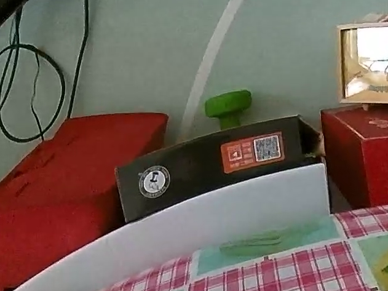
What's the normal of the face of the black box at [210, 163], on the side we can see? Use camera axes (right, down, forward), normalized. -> (-0.10, -0.16, -0.98)
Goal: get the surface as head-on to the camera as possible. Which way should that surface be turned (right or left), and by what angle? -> turn it 3° right
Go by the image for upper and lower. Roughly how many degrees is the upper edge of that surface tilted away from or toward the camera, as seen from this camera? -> 6° away
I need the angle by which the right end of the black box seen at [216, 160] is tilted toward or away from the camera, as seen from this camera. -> 0°
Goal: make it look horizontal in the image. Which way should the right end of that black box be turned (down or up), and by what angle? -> turn it 20° down
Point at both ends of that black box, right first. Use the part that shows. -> [318, 132] and [120, 203]
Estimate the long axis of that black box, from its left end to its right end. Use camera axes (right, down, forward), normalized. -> (0.95, -0.30, -0.04)
